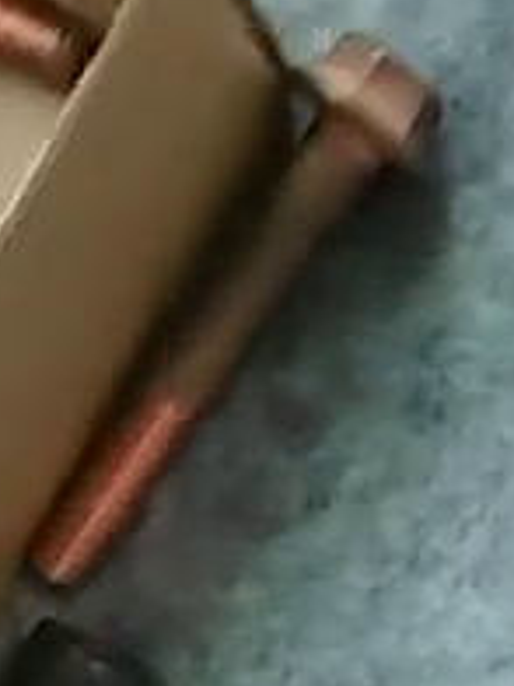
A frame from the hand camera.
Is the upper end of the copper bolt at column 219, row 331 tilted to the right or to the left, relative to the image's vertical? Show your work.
Ends: upper column 405, row 62; lower column 46, row 579
Result: right
